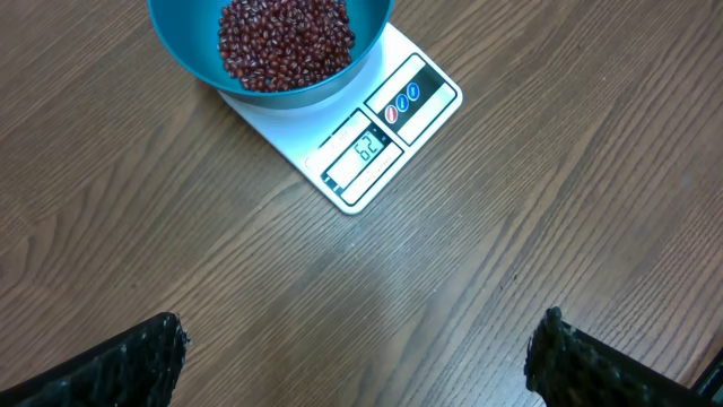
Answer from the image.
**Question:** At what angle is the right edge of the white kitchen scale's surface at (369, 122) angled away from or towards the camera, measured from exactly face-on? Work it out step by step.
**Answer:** Normal (right, down, forward): x=0.08, y=-0.08, z=-0.99
Result: away from the camera by 6°

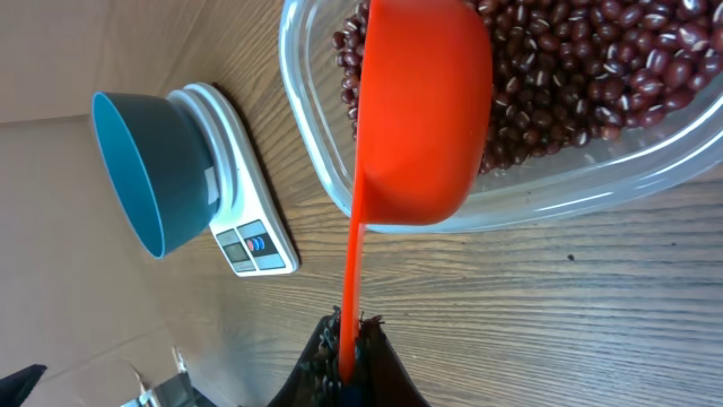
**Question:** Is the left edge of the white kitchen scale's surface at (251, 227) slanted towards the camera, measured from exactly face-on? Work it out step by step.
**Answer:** Normal (right, down, forward): x=-0.65, y=0.40, z=-0.65
Result: no

